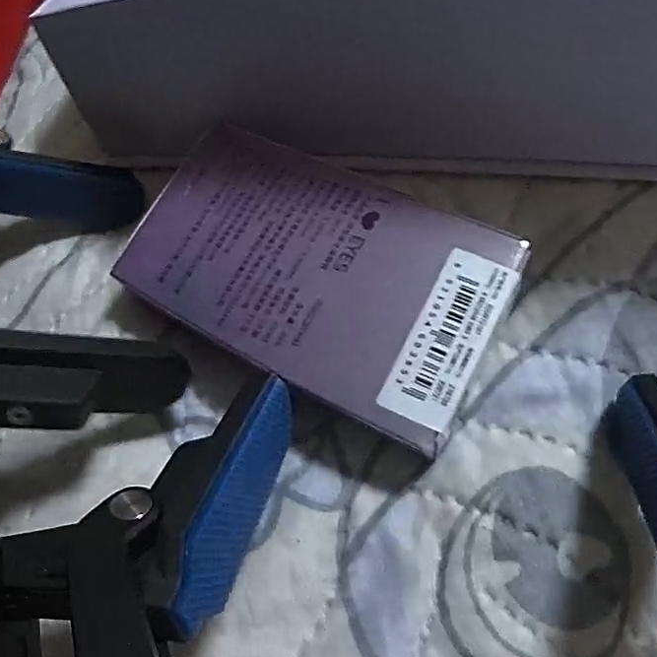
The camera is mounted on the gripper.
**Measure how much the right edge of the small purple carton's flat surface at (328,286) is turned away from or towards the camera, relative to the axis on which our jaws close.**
4° towards the camera.

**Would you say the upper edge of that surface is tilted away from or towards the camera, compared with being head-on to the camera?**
Away from the camera.

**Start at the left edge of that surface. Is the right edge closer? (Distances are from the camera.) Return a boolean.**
True

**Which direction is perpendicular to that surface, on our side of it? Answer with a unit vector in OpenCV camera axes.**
[-0.25, -0.34, -0.91]

